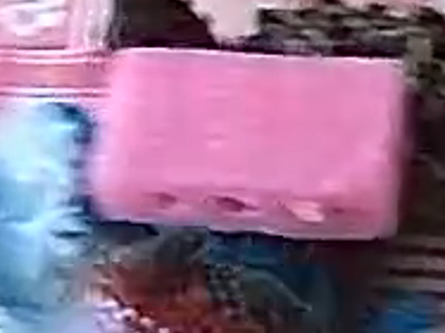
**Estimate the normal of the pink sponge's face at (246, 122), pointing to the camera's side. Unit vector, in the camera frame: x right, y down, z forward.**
x=-0.10, y=-0.57, z=-0.82

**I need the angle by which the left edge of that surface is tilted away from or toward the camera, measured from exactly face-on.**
Away by 6 degrees

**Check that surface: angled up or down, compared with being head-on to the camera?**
Up

